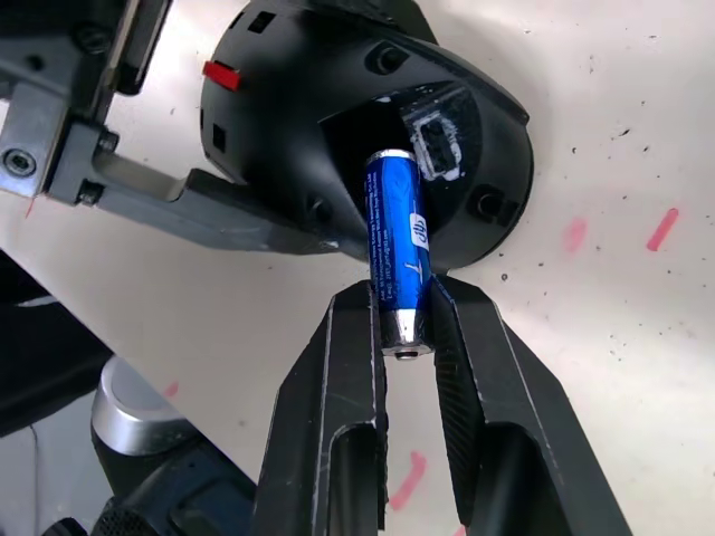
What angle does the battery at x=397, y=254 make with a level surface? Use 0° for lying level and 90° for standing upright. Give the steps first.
Ends: lower x=403, y=358; upper x=390, y=149
Axis, upper to lower (right, down, forward): (0.03, 0.95, -0.31)
Up: (-0.38, 0.03, -0.92)
Result: 17°.
